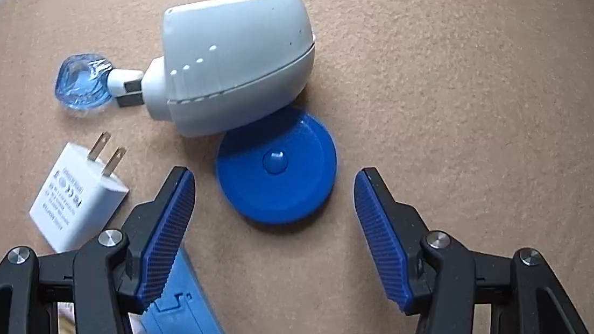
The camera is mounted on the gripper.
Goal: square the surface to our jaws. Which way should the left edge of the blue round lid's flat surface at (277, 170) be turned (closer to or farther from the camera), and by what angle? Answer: turn it closer to the camera by 8 deg
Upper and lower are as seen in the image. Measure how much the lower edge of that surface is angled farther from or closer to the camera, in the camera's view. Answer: closer by 6 deg
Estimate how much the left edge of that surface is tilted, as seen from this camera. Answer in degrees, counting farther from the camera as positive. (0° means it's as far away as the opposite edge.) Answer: 7
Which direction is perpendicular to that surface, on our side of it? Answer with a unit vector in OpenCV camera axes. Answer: [-0.07, -0.11, -0.99]
